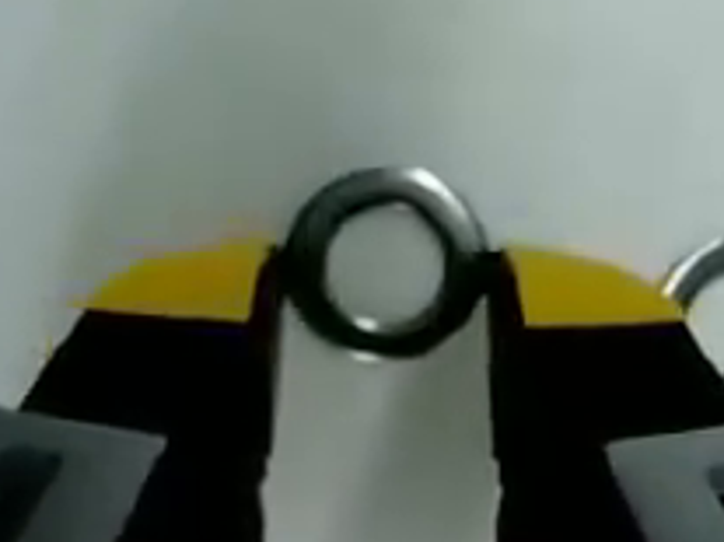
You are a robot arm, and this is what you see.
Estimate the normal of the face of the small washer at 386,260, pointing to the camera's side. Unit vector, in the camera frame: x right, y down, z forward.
(-0.02, 0.14, -0.99)
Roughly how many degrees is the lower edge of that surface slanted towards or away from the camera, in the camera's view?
7° away.
